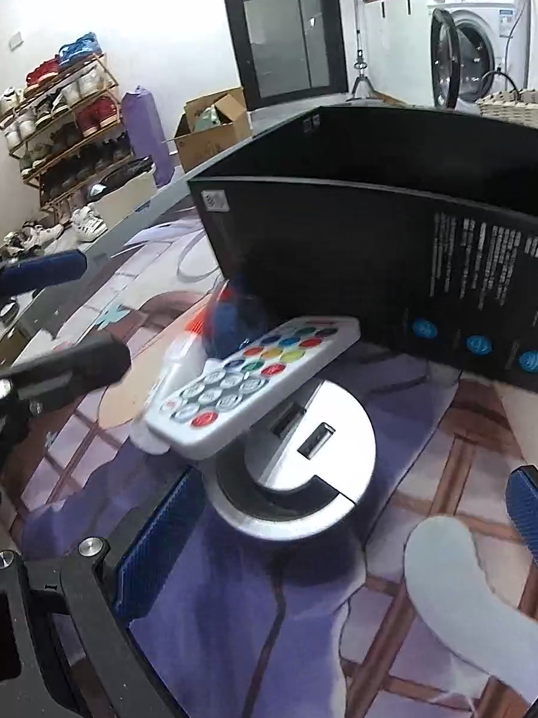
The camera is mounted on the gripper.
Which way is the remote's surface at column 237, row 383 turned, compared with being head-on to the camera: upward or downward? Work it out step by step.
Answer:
Normal (right, down, forward): [-0.28, -0.88, -0.38]
Result: upward
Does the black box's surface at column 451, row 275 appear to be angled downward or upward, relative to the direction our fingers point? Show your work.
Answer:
Normal (right, down, forward): [-0.53, 0.73, -0.43]
Fingers: [0.23, -0.23, 0.95]
Result: downward
